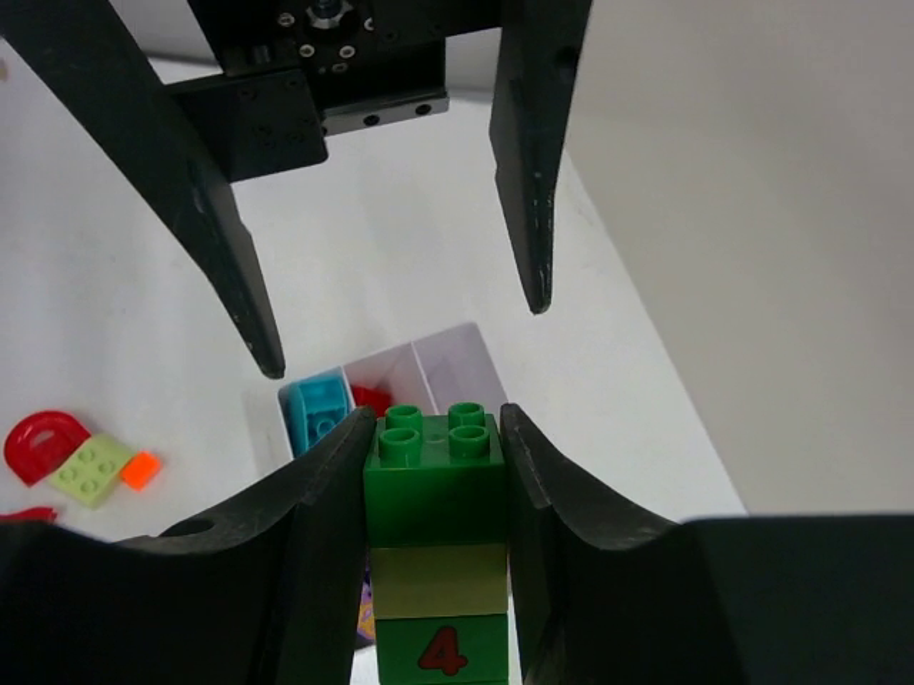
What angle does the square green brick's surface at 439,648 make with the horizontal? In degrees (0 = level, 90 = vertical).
48°.

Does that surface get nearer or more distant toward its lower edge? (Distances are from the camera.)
More distant.

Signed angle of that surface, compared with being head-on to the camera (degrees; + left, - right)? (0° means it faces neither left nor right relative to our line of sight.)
-1

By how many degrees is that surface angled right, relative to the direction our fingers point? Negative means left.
3

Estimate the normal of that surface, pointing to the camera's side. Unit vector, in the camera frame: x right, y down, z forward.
[0.03, 0.22, -0.97]

